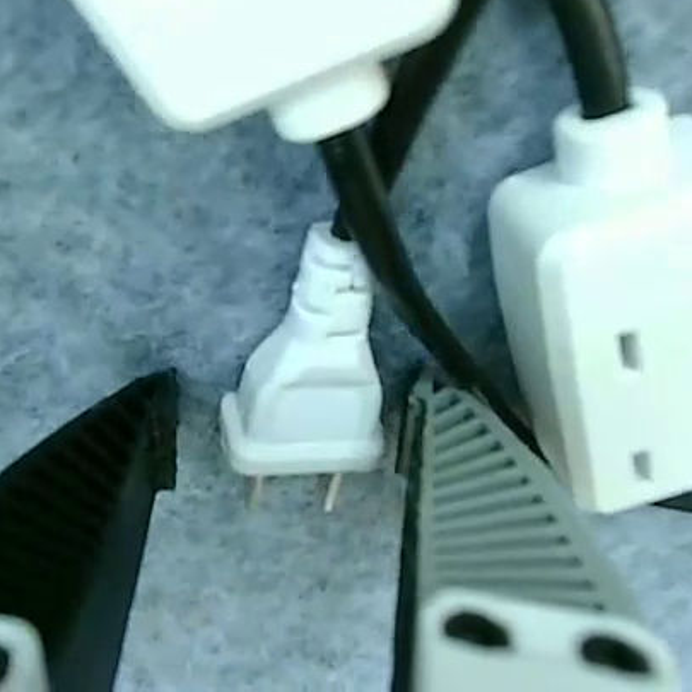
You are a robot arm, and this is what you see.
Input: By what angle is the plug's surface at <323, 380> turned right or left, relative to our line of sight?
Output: 12° right
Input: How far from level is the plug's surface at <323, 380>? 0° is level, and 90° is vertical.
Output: 3°
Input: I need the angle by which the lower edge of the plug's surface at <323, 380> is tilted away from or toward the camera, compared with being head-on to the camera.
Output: 43° away
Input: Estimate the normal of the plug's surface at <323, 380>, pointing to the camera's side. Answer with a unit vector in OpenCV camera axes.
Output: [0.18, 0.64, -0.74]
